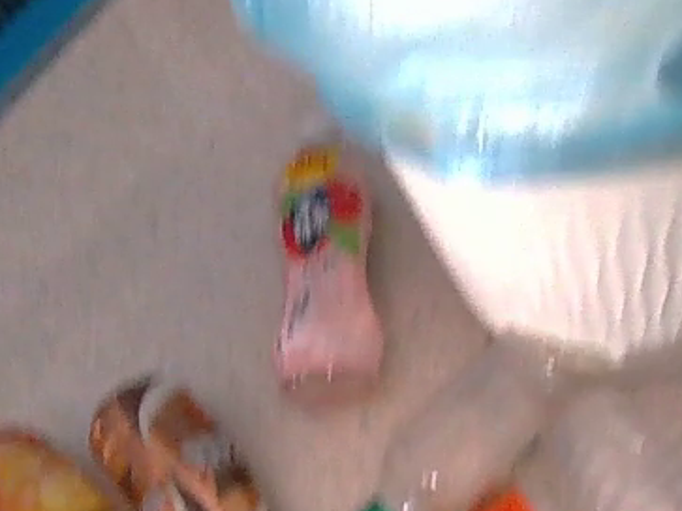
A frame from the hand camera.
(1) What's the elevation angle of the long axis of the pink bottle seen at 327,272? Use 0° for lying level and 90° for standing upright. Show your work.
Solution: Ends: lower 331,401; upper 323,143
Axis, upper to lower (right, down, forward): (0.03, 0.84, -0.54)
Up: (-0.34, -0.56, -0.76)
Result: 4°
